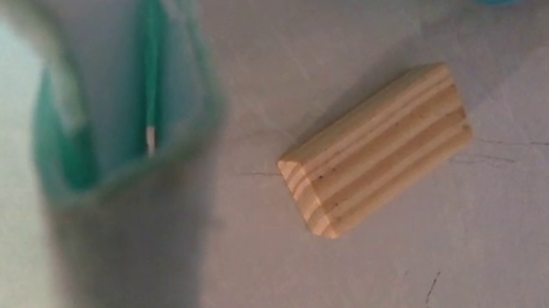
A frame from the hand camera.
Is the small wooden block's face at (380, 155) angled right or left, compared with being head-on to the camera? Right.
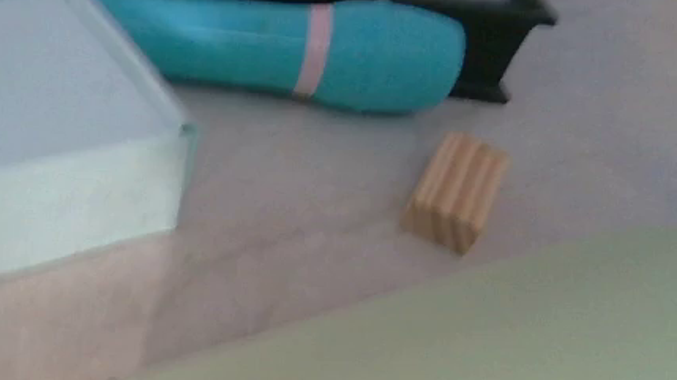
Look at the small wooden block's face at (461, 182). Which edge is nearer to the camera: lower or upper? Lower.
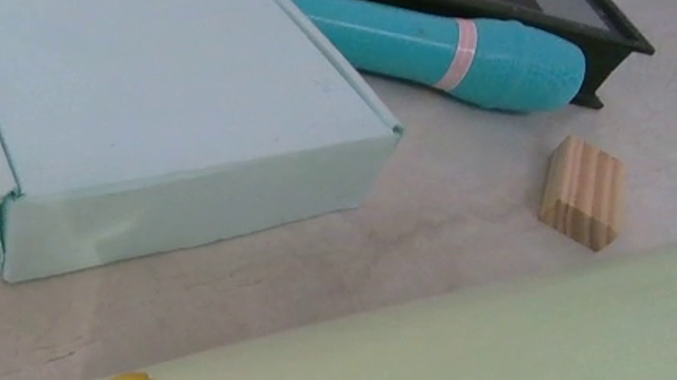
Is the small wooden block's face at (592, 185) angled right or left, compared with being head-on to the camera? Right.
